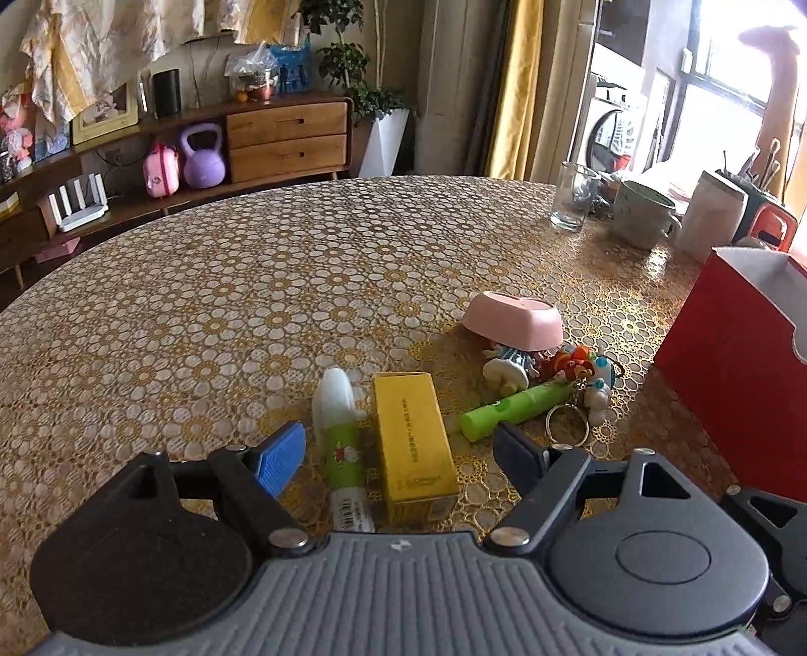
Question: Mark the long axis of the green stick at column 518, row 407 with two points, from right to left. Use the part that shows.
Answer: column 575, row 382 and column 460, row 430

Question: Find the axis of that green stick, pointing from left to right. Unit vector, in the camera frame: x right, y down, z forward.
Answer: x=0.92, y=-0.23, z=0.32

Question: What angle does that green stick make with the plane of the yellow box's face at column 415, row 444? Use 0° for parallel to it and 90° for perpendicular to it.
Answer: 2 degrees

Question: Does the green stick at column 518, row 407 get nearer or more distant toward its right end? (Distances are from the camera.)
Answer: more distant

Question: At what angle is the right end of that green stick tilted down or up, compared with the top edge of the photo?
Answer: up by 22 degrees

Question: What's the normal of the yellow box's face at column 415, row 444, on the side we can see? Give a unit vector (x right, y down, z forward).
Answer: x=0.08, y=-0.76, z=-0.65

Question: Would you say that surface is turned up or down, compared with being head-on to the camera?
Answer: up

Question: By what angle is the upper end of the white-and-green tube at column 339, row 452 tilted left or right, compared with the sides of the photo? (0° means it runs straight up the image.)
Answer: left by 9 degrees

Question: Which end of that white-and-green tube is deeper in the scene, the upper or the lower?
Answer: upper

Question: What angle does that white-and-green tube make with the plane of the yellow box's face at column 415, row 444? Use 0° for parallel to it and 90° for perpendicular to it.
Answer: 1 degree

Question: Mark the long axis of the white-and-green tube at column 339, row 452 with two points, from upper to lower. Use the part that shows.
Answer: column 327, row 368 and column 354, row 535

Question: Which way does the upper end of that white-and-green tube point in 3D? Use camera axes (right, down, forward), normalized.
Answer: x=-0.23, y=-0.63, z=0.74

